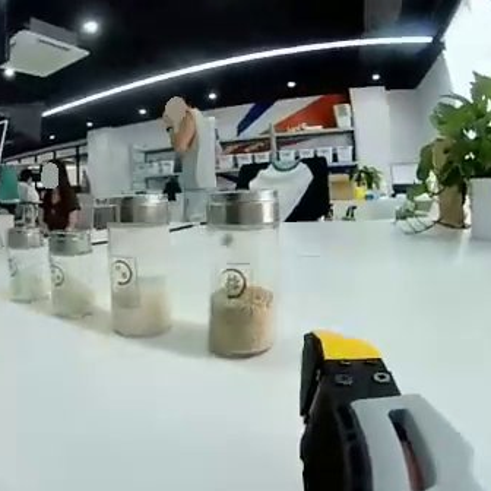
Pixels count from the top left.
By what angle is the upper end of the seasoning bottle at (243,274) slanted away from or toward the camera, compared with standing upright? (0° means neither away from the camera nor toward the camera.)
0 deg.
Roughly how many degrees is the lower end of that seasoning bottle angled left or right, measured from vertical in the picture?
1 deg left.
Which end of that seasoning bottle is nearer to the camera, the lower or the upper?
The upper end.
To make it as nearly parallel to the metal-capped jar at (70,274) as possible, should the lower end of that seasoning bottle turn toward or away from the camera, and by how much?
Turn it 1 deg toward the camera.
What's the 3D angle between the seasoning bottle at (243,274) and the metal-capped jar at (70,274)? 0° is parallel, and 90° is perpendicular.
2 deg.
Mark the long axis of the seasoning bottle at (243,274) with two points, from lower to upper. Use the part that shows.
(239,357) and (242,191)
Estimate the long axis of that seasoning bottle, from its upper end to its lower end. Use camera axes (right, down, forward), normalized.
x=0.02, y=0.99, z=0.16
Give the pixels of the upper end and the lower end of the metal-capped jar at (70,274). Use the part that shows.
(69,230) and (73,318)
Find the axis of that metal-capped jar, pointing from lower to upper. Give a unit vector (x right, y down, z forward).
x=0.02, y=-0.99, z=-0.15
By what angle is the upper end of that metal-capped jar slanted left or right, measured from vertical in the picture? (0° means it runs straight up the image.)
2 deg left.
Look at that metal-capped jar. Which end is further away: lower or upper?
The lower end.
